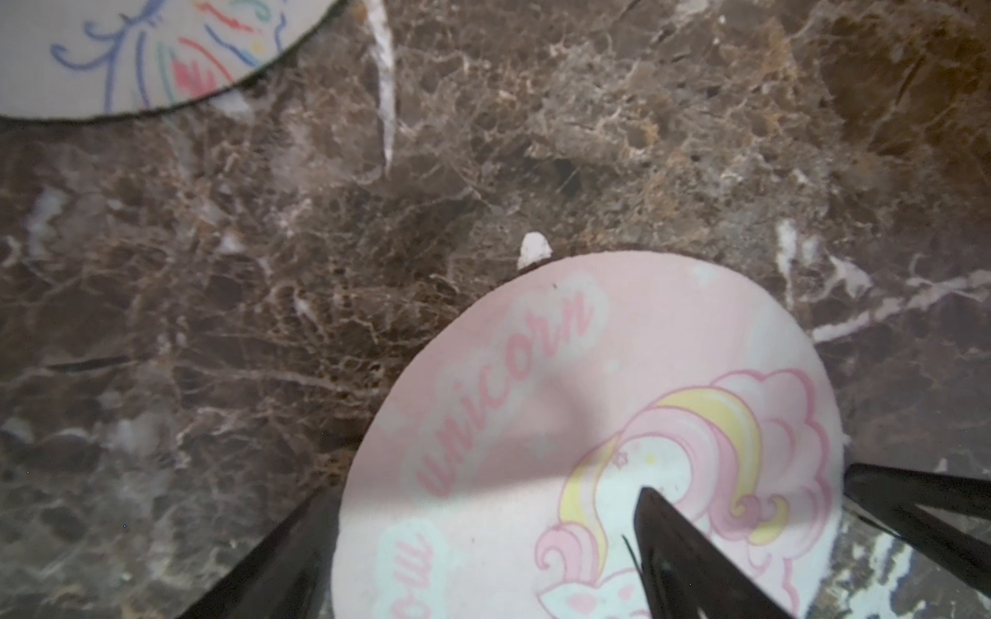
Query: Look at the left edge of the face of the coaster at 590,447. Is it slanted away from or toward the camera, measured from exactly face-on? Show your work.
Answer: Normal (right, down, forward): (0.20, 0.16, -0.97)
Result: Toward.
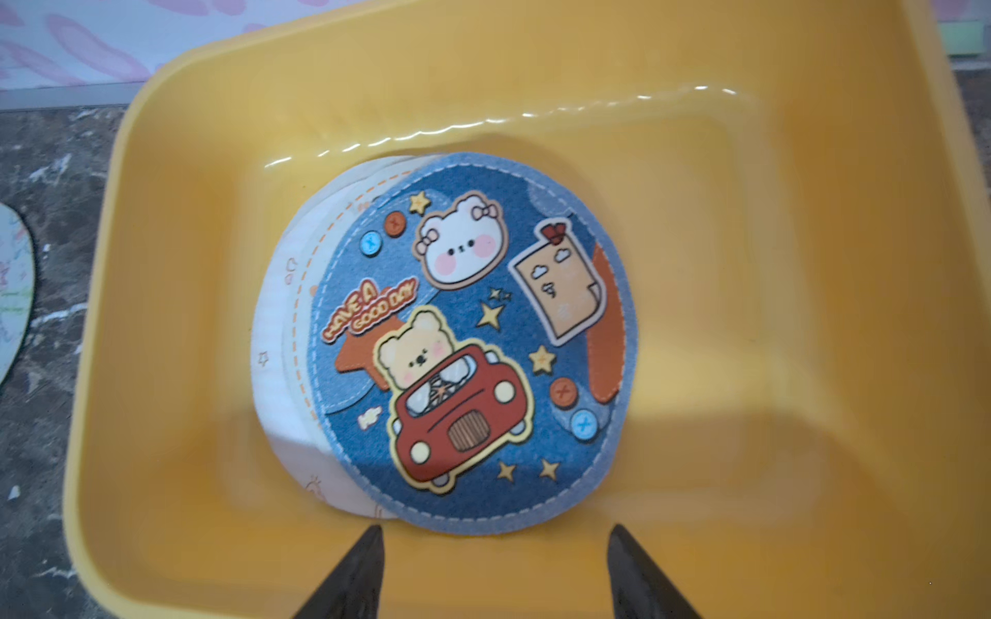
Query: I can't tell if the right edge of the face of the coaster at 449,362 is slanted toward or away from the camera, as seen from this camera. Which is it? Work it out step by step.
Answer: Normal (right, down, forward): (-0.17, -0.11, -0.98)
Result: Toward.
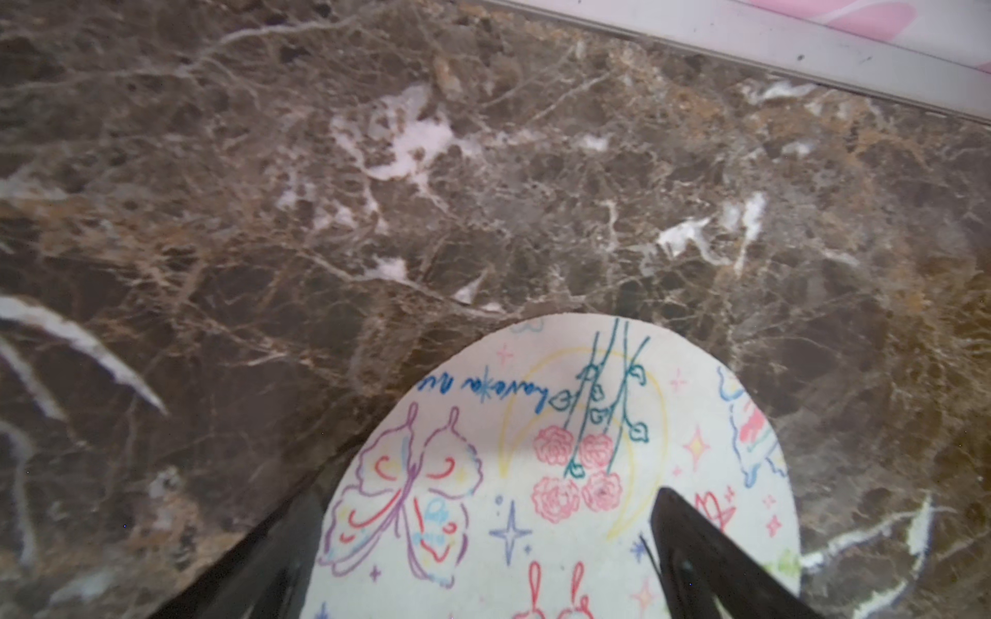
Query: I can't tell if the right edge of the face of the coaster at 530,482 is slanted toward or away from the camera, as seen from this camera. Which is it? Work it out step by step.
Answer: Normal (right, down, forward): (0.22, 0.04, -0.98)
Result: Away.
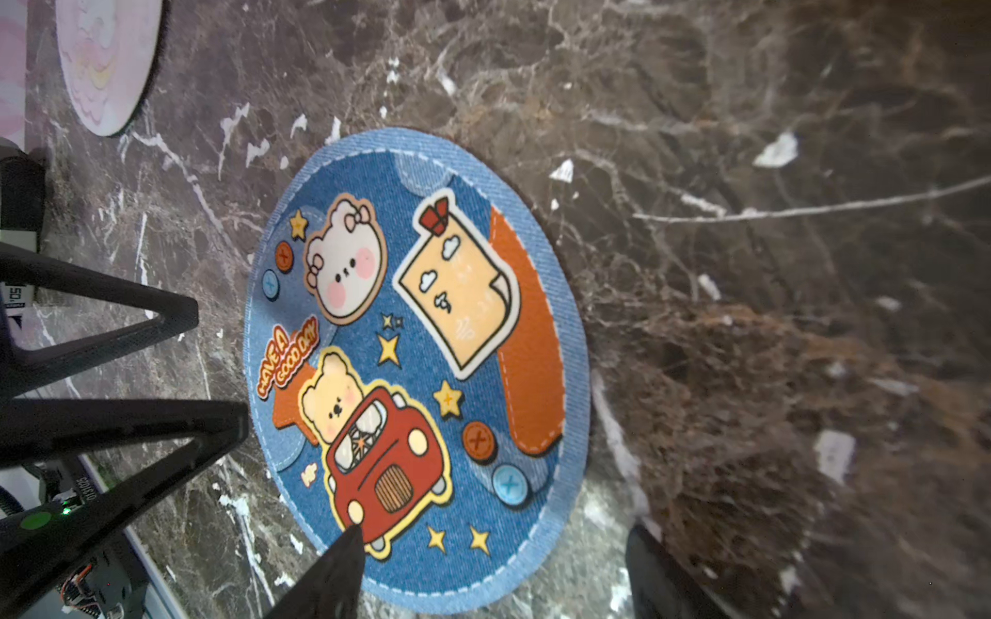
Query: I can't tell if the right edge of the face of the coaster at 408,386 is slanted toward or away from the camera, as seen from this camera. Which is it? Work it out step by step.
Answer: Normal (right, down, forward): (-0.43, 0.06, -0.90)
Result: Toward.
